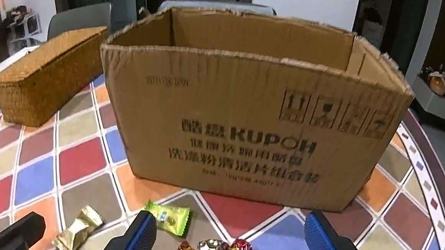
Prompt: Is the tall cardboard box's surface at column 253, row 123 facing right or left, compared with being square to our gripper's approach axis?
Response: left

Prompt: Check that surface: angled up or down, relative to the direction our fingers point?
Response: down

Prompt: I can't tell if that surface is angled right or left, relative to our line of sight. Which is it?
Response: left

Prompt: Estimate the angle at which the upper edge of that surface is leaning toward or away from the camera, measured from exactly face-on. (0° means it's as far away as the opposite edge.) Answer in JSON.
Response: {"direction": "toward", "degrees": 38}

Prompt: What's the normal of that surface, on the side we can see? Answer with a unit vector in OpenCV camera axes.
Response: (-0.21, 0.61, -0.76)

